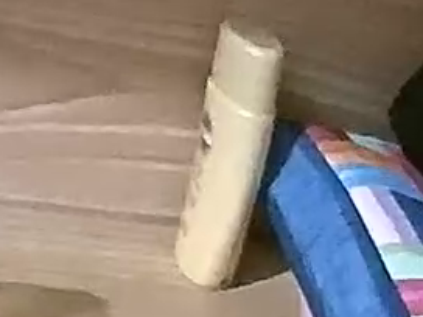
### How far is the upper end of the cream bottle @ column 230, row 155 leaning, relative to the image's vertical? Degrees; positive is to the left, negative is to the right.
-11

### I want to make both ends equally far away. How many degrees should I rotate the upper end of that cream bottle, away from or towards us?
Turn it away from us by 22°

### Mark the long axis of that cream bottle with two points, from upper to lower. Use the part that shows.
column 251, row 24 and column 200, row 285

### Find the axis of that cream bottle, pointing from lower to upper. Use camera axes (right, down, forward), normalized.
(0.20, -0.90, -0.38)

